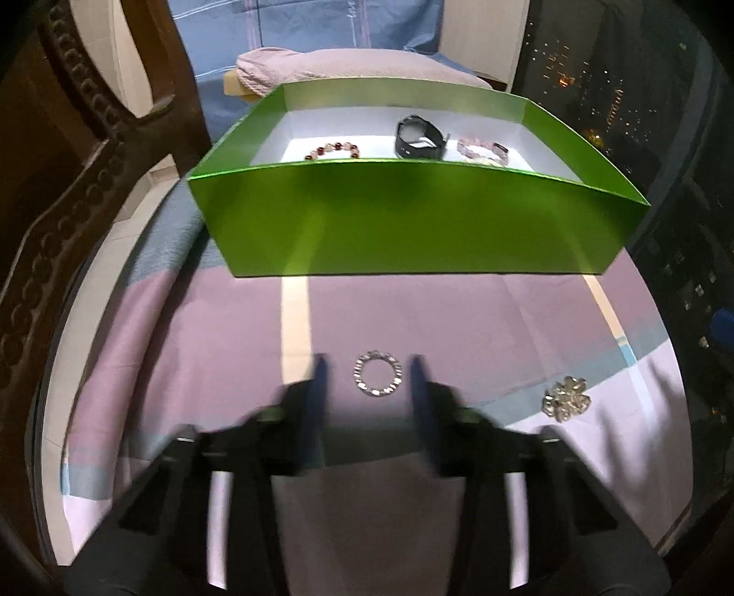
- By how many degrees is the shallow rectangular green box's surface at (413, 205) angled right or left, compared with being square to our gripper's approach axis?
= Right by 1 deg
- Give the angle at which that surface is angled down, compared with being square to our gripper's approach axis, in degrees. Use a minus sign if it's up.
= 39
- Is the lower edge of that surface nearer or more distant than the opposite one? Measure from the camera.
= More distant
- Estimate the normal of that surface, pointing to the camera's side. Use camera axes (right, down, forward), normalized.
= x=0.02, y=0.82, z=-0.57
